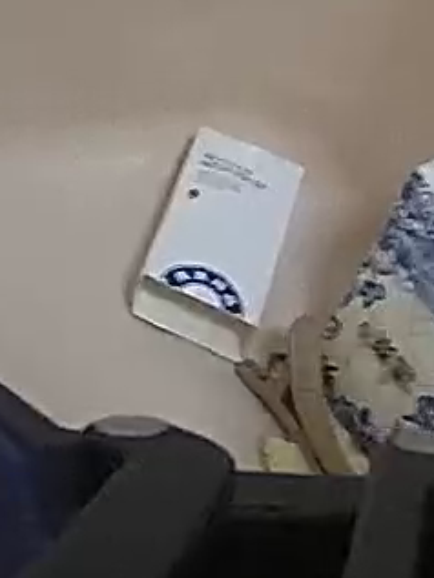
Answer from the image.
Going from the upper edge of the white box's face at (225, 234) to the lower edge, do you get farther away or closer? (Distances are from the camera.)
Closer.
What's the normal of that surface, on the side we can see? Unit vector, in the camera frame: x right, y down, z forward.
x=0.34, y=-0.63, z=-0.70
